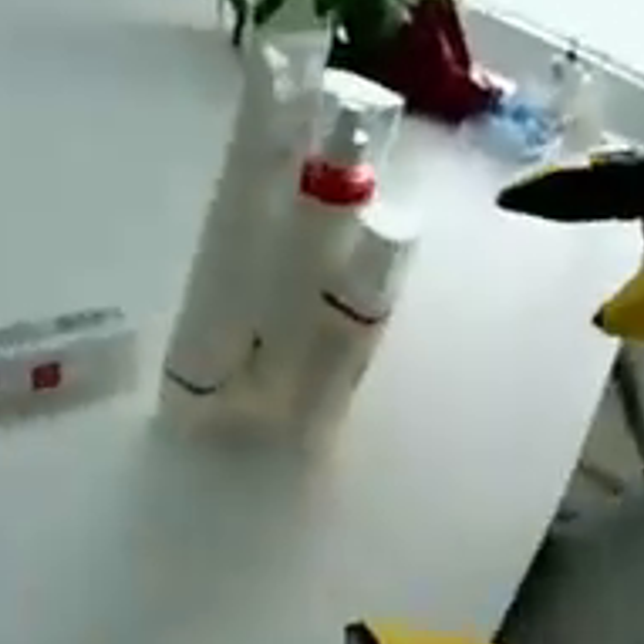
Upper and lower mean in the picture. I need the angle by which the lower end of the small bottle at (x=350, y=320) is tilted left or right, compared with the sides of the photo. 24 degrees left
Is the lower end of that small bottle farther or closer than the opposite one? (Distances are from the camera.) farther
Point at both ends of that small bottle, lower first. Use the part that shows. (x=296, y=434) and (x=399, y=205)
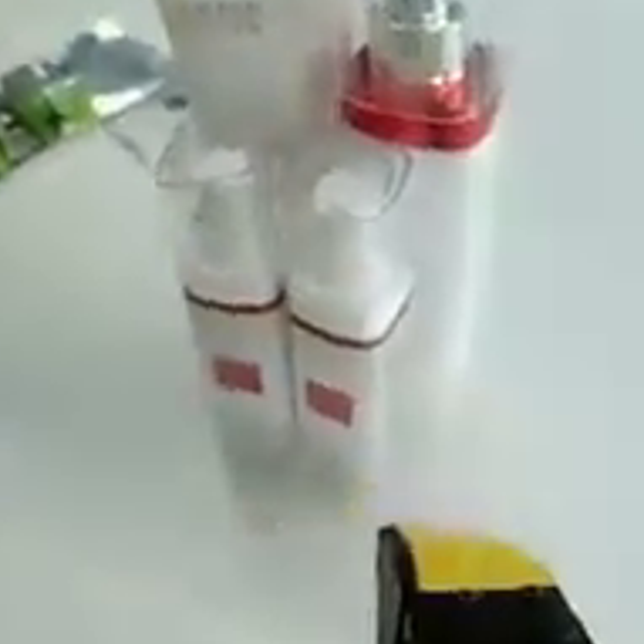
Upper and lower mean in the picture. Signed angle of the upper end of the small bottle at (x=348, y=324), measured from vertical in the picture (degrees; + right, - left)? 0
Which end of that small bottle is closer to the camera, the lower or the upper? the upper end
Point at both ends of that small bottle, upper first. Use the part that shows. (x=342, y=161) and (x=344, y=486)
